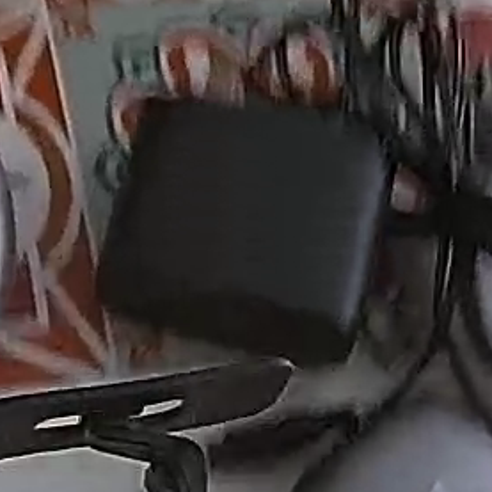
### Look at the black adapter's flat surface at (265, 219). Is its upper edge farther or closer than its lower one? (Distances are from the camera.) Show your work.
Normal (right, down, forward): (0.11, -0.41, -0.91)
Result: farther

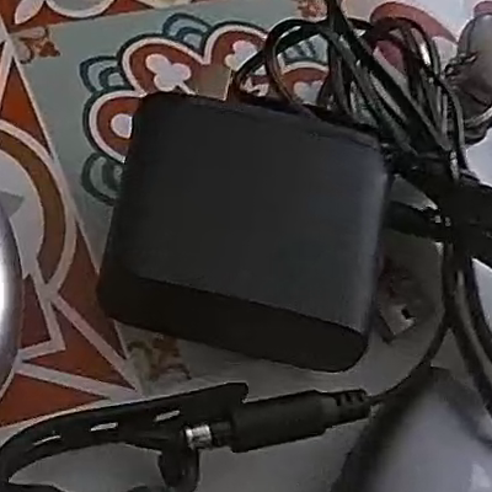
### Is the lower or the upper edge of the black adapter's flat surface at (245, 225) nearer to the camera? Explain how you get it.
Normal (right, down, forward): (0.18, -0.36, -0.91)
Result: lower

